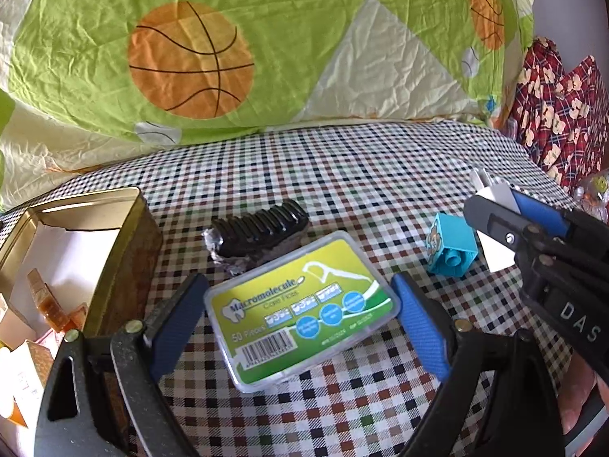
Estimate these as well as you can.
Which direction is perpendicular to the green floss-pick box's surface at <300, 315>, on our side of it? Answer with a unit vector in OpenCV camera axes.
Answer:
[-0.02, -0.58, -0.81]
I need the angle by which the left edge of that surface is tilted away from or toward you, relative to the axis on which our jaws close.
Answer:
Away from me by 3 deg.
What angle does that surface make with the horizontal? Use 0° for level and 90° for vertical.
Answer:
9 deg.
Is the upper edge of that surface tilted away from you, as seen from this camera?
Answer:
Yes.
